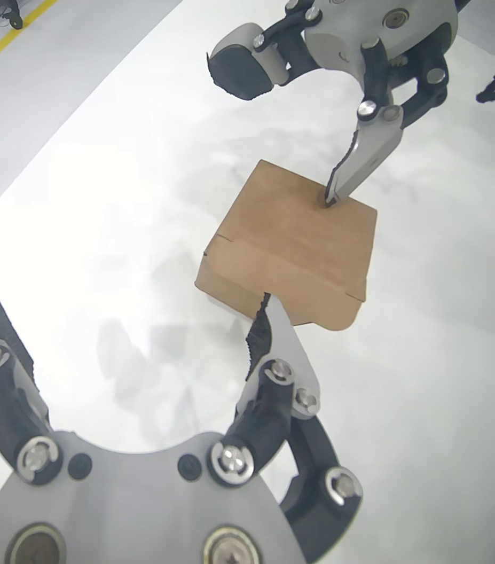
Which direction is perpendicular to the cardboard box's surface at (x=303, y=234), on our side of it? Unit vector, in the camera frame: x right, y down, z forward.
(0.28, -0.37, -0.89)
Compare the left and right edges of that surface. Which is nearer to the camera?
Left.
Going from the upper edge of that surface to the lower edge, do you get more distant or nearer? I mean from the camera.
Nearer.
